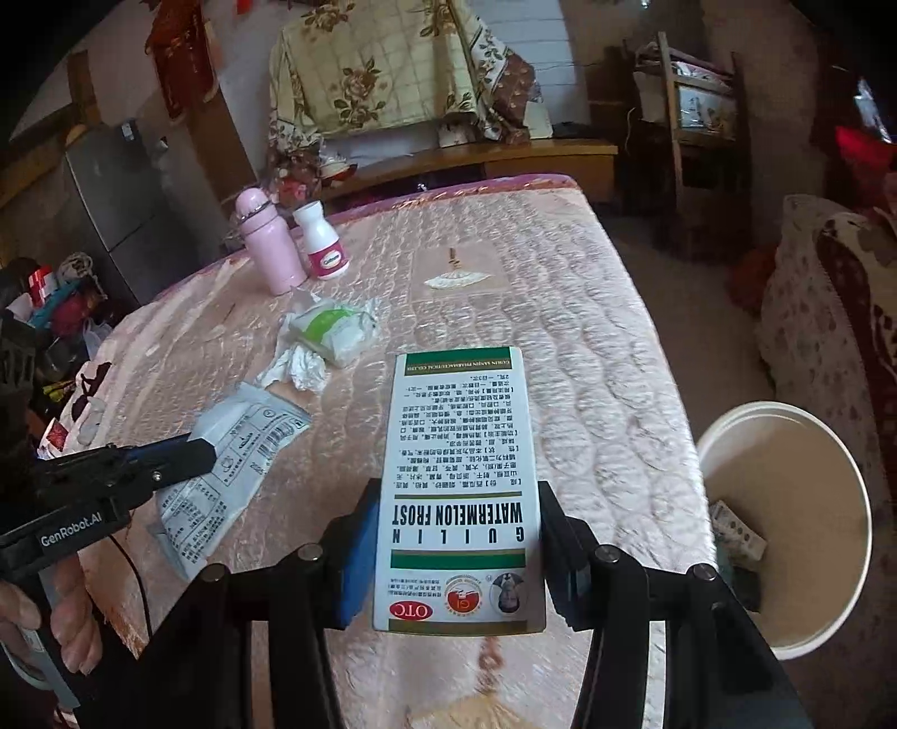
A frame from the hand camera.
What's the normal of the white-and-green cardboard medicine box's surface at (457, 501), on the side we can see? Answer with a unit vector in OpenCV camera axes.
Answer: (-0.14, -0.60, -0.79)
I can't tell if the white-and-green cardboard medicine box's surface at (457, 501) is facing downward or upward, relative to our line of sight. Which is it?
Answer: Upward
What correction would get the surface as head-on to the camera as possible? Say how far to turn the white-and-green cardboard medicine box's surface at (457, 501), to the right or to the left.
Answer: Turn it 7° to the right
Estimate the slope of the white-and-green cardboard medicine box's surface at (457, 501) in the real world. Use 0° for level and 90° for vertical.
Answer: 10°
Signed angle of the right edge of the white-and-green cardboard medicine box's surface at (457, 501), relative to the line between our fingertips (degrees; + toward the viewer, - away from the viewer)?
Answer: 7
